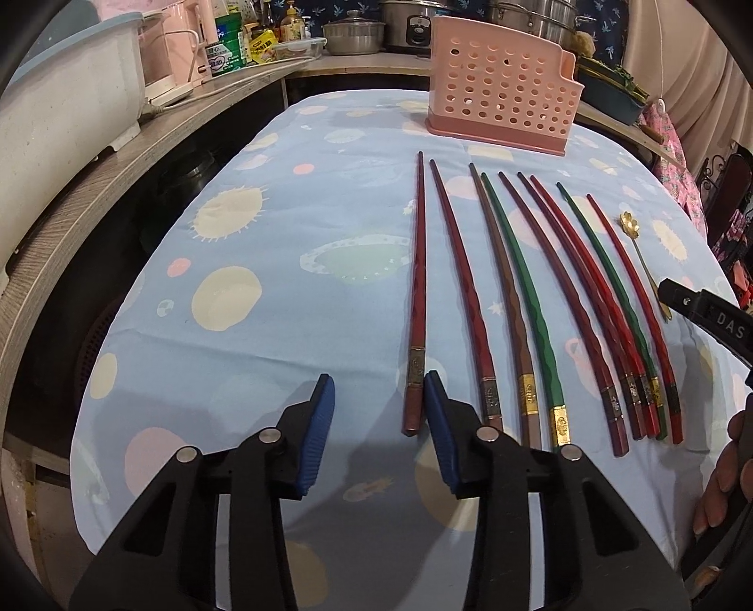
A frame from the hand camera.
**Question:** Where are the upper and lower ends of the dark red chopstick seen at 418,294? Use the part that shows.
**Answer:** 419,152 and 410,436

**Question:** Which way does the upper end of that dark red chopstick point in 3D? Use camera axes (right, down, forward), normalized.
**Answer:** (0.11, -0.82, 0.56)

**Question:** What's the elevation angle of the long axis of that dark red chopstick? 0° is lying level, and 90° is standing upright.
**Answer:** 0°

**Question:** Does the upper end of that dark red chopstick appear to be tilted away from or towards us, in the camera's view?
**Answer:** away from us

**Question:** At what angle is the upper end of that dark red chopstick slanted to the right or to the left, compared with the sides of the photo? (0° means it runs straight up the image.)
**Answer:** to the right by 2°

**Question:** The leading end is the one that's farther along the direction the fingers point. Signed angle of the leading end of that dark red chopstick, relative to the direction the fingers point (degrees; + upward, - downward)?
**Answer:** 40

